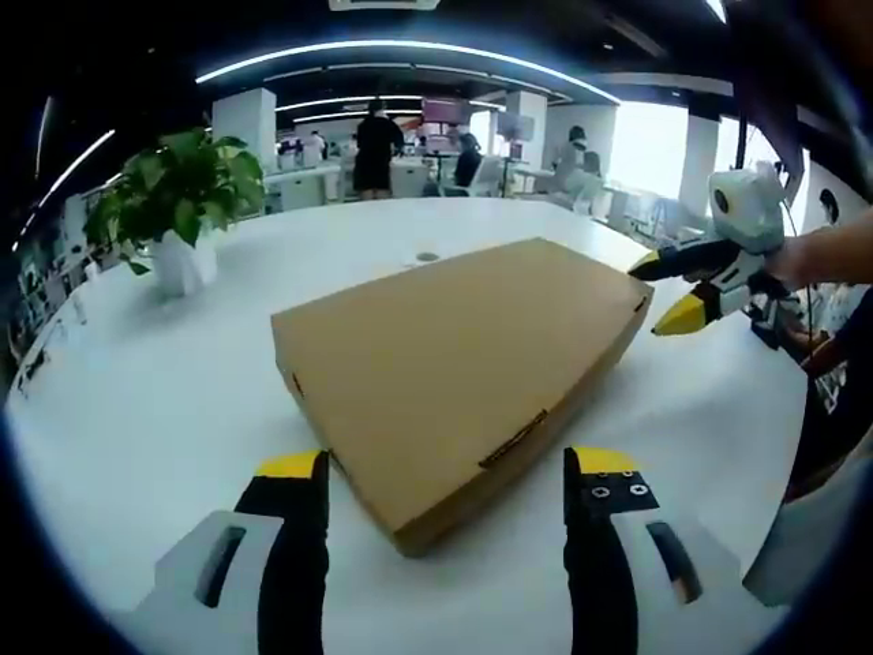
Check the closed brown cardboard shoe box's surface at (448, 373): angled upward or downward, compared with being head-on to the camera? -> Up
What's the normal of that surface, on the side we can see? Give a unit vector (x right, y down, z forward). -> (0.04, -0.81, -0.59)
